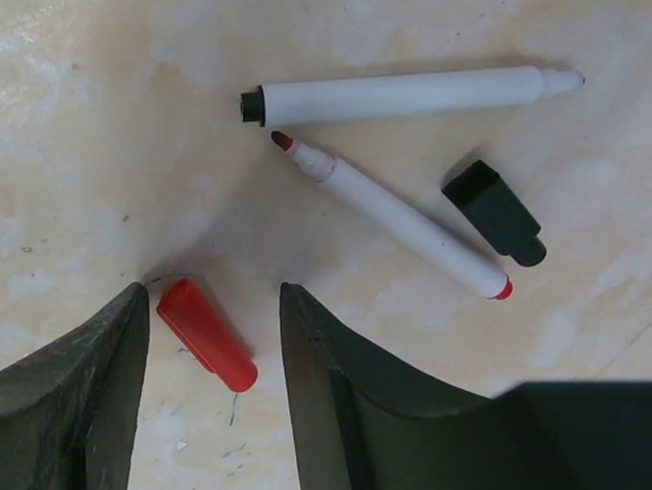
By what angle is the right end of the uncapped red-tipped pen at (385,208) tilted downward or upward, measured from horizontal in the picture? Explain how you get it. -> Ends: right (509,293); left (273,133)
Result: 34° down
